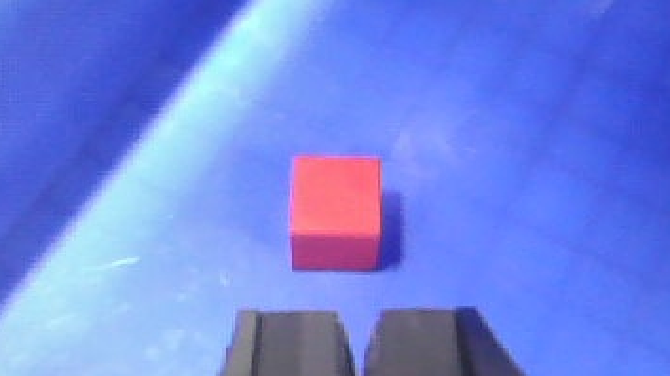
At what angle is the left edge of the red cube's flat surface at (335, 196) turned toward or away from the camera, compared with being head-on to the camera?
0 degrees

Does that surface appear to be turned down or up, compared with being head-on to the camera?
Up

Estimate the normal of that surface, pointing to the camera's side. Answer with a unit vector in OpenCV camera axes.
[0.01, -0.47, -0.88]

